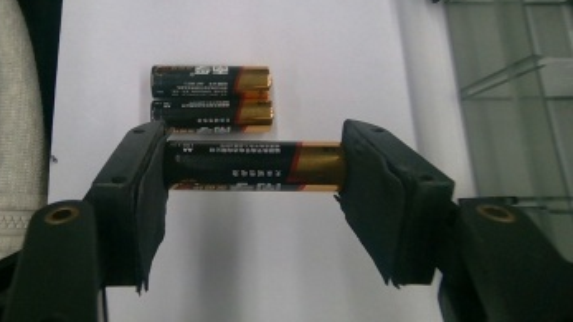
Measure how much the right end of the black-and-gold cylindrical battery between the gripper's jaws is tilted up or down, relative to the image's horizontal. Down by 2°
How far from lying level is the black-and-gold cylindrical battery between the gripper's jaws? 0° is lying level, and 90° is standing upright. 2°
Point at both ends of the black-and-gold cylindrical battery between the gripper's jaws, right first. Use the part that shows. [344, 168] and [164, 164]
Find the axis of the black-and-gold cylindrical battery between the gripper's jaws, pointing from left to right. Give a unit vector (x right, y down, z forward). [0.98, 0.02, 0.17]
